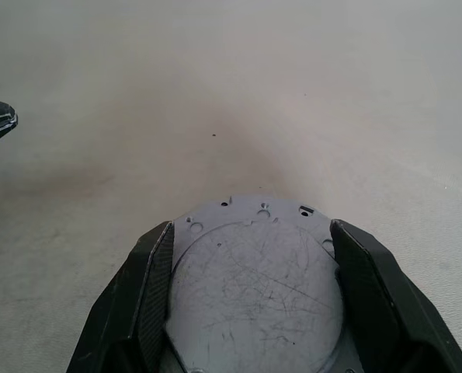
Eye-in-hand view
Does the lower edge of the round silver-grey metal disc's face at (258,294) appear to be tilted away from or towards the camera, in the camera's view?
towards the camera

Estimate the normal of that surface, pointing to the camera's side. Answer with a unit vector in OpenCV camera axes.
x=0.00, y=-0.70, z=-0.71

